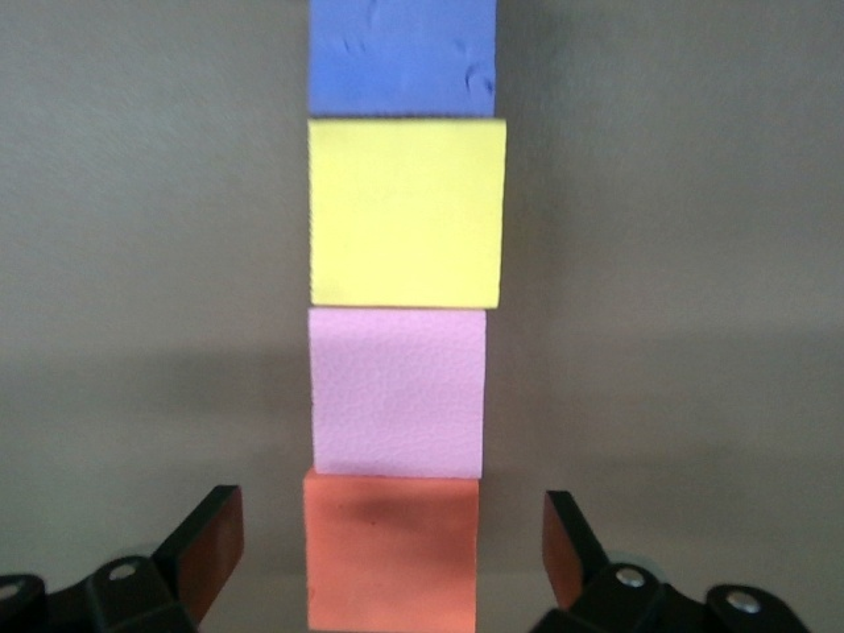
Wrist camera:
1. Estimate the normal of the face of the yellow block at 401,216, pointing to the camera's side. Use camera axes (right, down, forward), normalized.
x=-0.08, y=0.17, z=-0.98
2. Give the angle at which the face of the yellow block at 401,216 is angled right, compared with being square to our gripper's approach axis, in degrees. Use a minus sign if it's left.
-4
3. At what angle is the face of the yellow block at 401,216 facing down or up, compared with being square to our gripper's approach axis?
Down by 5 degrees
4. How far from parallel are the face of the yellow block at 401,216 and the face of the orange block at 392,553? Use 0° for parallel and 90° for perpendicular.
1 degree
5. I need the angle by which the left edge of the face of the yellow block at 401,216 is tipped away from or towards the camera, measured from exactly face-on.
Away by 7 degrees
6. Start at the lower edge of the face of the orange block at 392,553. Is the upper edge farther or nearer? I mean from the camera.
Nearer
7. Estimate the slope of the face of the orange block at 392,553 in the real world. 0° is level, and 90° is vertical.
1 degree
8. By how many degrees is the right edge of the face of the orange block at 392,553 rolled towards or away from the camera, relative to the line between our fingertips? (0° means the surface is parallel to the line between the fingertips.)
Towards by 3 degrees
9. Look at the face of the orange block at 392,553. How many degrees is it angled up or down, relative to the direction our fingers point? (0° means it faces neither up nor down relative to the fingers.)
Down by 5 degrees
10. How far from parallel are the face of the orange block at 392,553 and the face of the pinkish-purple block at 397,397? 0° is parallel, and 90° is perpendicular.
0 degrees
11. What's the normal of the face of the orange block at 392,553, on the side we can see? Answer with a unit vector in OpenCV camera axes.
x=-0.06, y=0.17, z=-0.98
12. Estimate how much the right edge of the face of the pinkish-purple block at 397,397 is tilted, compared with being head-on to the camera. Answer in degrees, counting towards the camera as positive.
6
